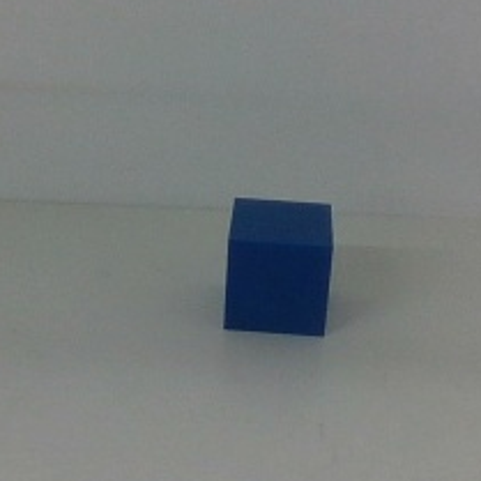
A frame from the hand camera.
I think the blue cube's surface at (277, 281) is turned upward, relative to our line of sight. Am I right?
No
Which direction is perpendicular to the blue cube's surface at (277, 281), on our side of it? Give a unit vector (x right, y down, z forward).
[-0.03, 0.57, -0.82]
